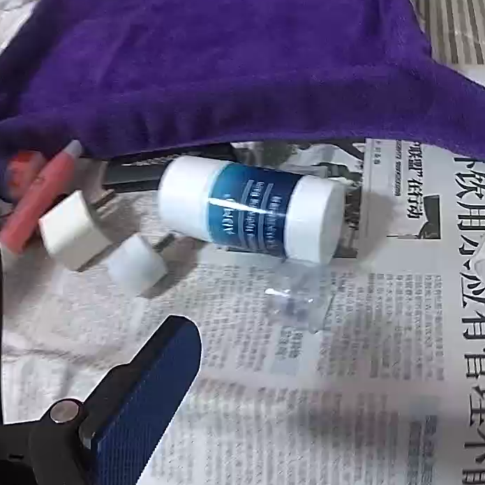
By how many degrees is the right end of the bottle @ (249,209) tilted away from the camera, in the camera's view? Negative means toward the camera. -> -25
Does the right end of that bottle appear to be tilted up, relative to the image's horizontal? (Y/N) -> N
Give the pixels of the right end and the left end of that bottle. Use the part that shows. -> (340,233) and (159,183)
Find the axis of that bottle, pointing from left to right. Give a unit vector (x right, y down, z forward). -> (0.88, 0.26, -0.41)
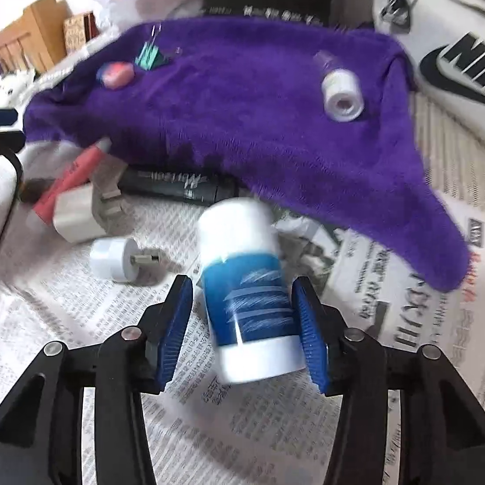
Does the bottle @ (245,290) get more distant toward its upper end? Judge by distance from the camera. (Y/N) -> Y
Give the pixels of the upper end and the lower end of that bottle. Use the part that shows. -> (229,199) and (261,380)
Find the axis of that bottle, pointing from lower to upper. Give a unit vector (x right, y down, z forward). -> (-0.16, -0.90, 0.39)
